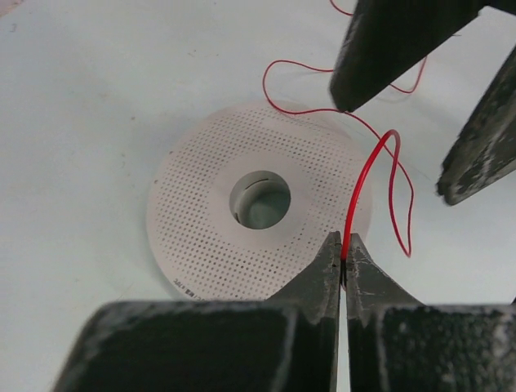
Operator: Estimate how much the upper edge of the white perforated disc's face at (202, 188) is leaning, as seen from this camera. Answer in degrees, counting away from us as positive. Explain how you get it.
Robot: Normal (right, down, forward): [-0.24, -0.30, -0.92]
Result: 20
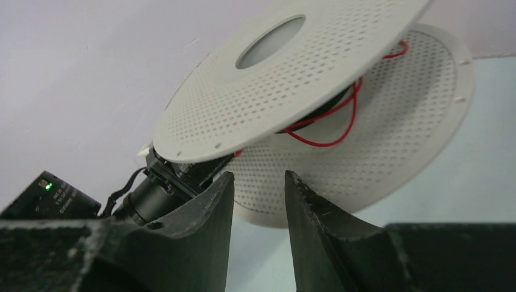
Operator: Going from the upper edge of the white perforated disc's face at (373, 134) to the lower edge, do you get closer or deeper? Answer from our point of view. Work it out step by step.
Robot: Normal (right, down, forward): [-0.59, -0.60, -0.54]
Result: Closer
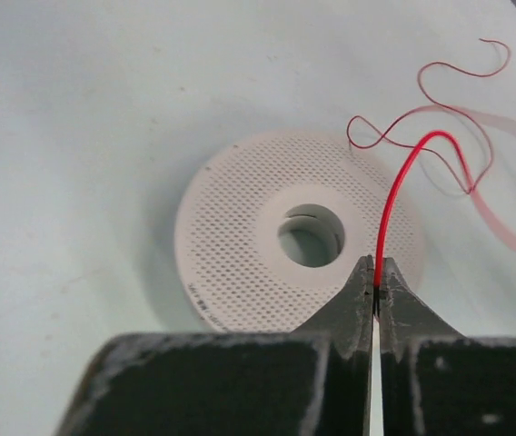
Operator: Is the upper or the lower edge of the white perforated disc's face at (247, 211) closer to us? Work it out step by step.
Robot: Normal (right, down, forward): [0.09, -0.38, -0.92]
Result: The lower edge
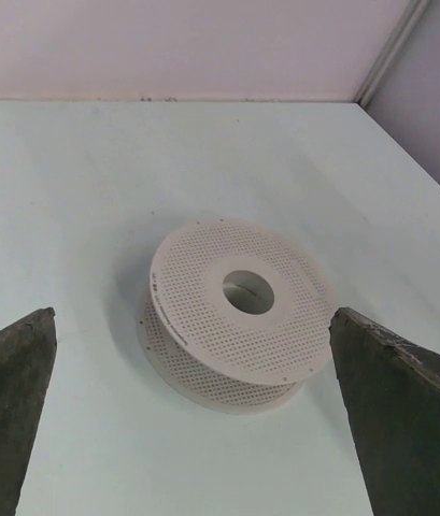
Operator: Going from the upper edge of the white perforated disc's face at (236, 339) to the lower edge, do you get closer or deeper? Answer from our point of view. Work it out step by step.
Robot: Normal (right, down, forward): [0.31, -0.64, -0.70]
Result: Closer
